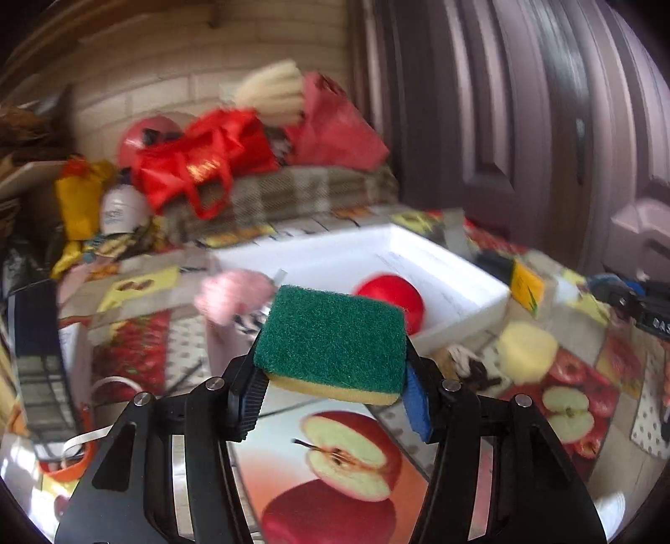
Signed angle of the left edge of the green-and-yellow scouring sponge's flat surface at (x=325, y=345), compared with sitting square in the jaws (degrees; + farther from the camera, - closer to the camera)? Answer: -1
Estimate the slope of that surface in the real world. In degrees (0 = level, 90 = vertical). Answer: 24 degrees
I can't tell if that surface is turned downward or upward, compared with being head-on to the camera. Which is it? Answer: up
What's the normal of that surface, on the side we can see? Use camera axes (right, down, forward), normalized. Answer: (0.05, -0.63, -0.78)
